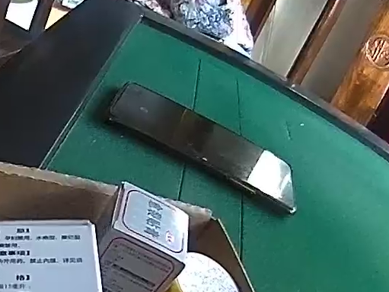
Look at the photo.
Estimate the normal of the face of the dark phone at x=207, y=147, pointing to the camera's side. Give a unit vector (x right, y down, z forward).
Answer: [0.44, -0.76, -0.48]
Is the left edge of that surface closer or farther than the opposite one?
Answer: Closer
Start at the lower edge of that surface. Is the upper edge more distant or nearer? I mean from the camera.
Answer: More distant
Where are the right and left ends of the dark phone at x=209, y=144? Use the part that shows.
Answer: x=302, y=197 and x=113, y=97
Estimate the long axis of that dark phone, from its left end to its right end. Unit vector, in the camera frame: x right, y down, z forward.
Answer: [0.89, 0.44, 0.11]
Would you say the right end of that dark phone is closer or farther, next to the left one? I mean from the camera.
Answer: Farther
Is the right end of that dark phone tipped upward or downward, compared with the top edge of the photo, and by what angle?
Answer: 28 deg downward
